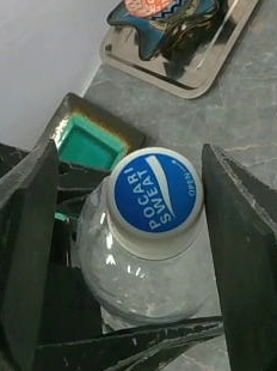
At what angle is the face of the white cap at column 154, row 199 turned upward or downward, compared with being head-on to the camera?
Upward by 6°
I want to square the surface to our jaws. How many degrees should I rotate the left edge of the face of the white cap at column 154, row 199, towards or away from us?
Turn it towards us by 3°
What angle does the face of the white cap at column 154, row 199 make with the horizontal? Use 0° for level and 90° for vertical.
35°
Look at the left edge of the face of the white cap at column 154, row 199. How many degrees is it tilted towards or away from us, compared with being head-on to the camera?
Away from us by 1°
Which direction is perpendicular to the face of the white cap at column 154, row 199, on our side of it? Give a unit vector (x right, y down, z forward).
(-0.05, -0.13, -0.99)
